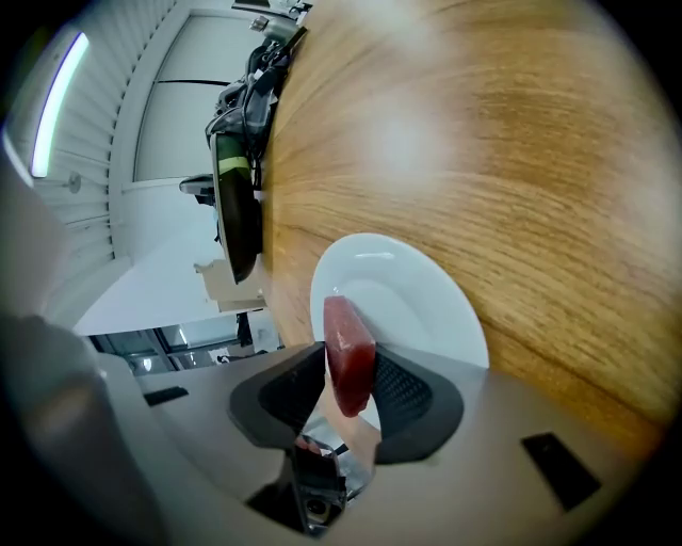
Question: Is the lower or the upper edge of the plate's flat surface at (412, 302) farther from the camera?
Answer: the lower edge

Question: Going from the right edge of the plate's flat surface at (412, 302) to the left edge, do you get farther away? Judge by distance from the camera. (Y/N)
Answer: Y

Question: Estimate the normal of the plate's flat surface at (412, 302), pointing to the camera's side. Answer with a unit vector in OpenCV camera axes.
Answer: [-0.83, 0.22, -0.51]

